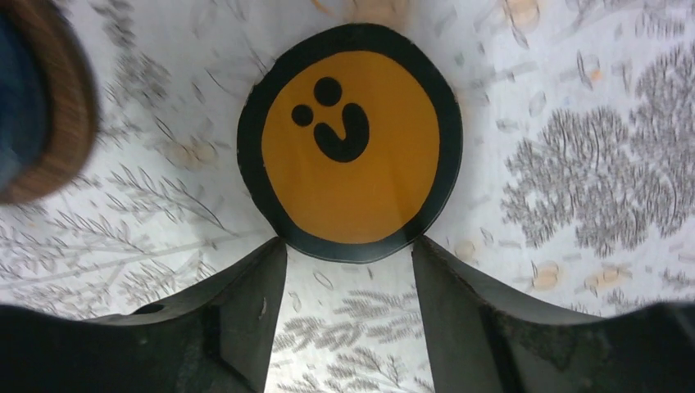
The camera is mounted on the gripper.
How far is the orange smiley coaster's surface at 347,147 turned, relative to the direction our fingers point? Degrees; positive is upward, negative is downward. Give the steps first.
Normal (right, down, forward): (0.00, 0.42, -0.91)
Fingers: (0.01, -0.76, 0.65)
Result: 25
